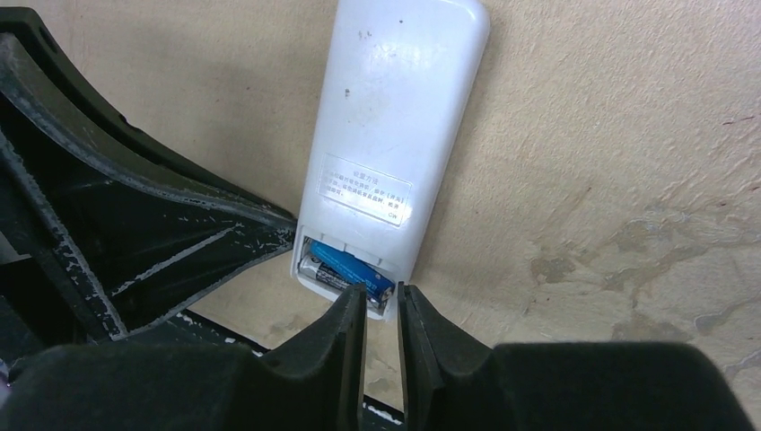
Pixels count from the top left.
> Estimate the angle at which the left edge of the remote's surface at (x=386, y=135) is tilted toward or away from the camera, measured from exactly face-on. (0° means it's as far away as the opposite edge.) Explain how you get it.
Normal (right, down, forward): [-0.39, 0.28, -0.88]
Result: 23° away.
